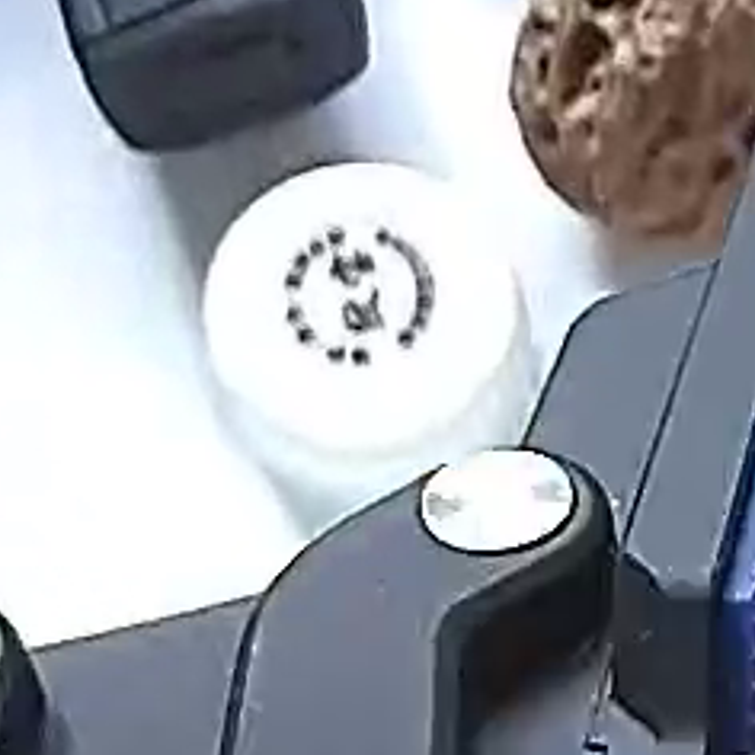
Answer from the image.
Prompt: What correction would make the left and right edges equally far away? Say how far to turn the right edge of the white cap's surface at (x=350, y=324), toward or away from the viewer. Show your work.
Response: Normal (right, down, forward): x=-0.14, y=-0.35, z=-0.93
Result: Turn it 9° away from the viewer

